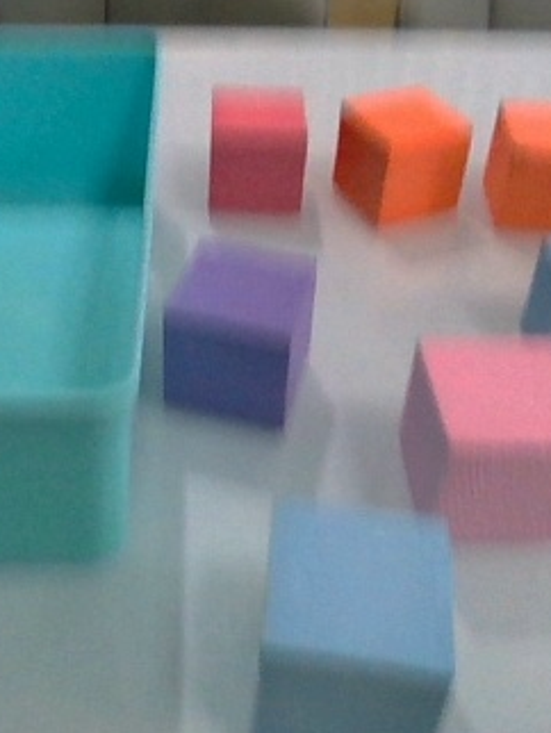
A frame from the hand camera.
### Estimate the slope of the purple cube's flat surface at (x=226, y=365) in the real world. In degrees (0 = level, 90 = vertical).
88 deg

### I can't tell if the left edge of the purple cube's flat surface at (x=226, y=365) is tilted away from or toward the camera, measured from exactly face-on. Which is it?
away from the camera

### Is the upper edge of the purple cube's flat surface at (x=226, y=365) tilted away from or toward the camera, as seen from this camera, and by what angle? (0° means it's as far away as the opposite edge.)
toward the camera by 43 deg

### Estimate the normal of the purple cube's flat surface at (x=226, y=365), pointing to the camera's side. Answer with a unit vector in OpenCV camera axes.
[-0.22, 0.66, -0.72]

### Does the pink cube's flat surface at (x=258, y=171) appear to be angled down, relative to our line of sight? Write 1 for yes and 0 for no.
1

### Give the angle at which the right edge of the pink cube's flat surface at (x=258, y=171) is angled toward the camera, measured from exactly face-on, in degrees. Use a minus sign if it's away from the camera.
-2

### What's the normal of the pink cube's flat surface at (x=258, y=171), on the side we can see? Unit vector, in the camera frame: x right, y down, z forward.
[0.04, 0.68, -0.73]

